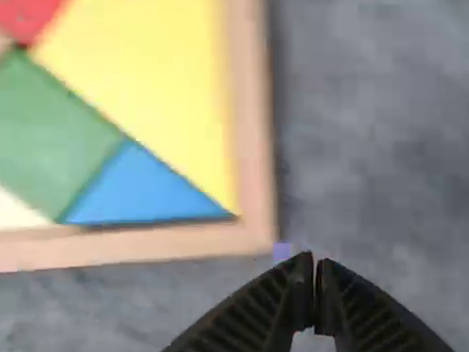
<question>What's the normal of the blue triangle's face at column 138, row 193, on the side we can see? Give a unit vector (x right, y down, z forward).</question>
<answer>[-0.15, 0.28, -0.95]</answer>
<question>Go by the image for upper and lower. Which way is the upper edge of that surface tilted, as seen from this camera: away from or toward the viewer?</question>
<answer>toward</answer>
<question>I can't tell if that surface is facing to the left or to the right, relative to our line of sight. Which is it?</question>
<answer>left</answer>
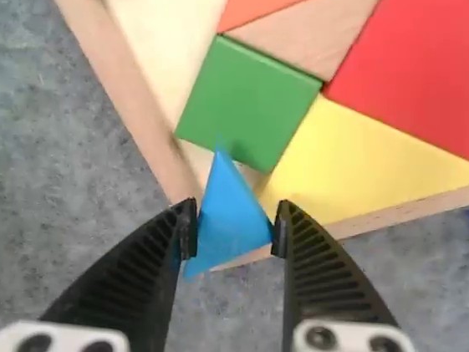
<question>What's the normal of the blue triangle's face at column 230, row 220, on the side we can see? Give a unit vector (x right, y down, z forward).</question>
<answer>[-0.22, 0.36, -0.91]</answer>
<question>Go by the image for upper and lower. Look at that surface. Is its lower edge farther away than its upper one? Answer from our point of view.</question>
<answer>yes</answer>
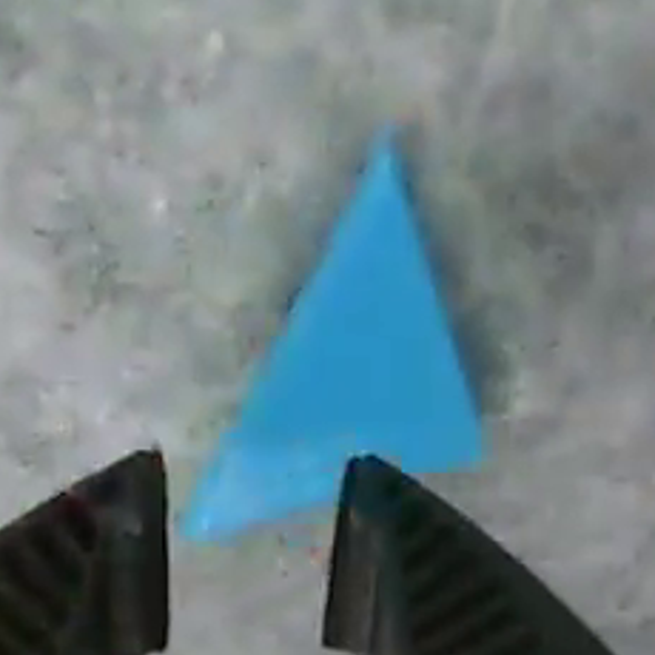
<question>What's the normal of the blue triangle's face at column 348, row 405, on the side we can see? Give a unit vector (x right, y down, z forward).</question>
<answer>[0.04, 0.43, -0.90]</answer>
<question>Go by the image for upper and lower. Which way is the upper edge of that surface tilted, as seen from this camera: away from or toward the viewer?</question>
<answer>toward</answer>
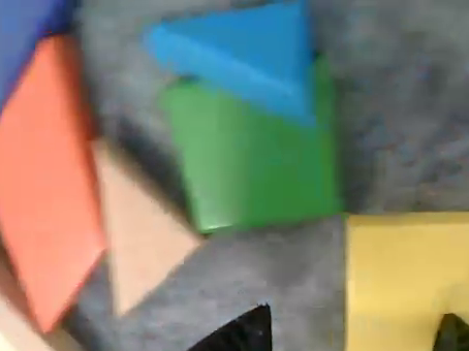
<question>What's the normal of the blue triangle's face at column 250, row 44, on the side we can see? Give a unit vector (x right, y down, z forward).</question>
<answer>[-0.12, -0.21, -0.97]</answer>
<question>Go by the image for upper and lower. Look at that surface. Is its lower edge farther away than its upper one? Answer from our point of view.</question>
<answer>no</answer>
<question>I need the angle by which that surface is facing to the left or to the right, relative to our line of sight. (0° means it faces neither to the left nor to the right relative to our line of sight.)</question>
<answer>left by 5°</answer>
